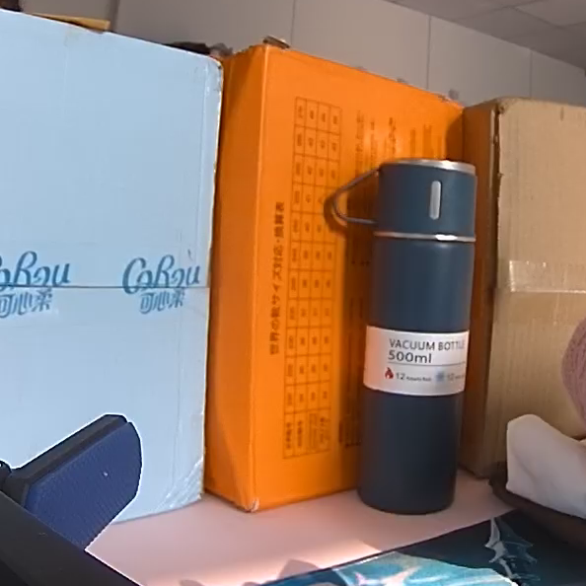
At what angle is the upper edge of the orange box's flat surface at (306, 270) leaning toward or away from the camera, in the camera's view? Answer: Toward by 2 deg
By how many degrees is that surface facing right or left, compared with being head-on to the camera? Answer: Right by 40 deg
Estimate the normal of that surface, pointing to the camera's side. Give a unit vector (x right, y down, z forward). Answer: [0.63, 0.05, -0.77]
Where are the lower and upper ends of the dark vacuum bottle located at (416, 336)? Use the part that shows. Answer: (399, 513) and (431, 158)
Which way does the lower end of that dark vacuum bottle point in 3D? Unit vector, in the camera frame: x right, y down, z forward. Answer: [-0.08, 0.99, 0.07]
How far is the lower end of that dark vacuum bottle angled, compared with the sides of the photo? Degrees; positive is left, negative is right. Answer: 5
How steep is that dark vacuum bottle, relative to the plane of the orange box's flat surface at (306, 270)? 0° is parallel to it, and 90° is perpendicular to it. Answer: 3 deg
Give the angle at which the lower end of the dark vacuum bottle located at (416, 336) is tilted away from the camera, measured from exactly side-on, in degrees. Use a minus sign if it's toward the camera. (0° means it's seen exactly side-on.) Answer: 7
